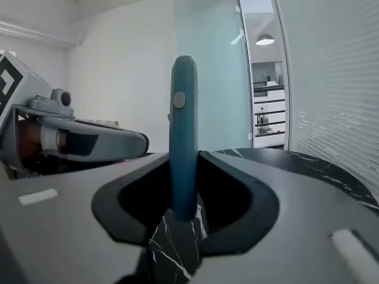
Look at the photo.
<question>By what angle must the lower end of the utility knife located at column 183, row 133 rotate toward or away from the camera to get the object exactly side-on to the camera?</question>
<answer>turn it toward the camera by 8°</answer>
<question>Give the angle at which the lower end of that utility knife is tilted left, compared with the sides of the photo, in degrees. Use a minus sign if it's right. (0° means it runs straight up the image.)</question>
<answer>0</answer>
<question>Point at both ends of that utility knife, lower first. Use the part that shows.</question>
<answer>column 183, row 221 and column 184, row 55</answer>
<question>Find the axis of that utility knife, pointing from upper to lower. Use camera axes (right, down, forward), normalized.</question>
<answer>[0.00, 0.99, 0.15]</answer>
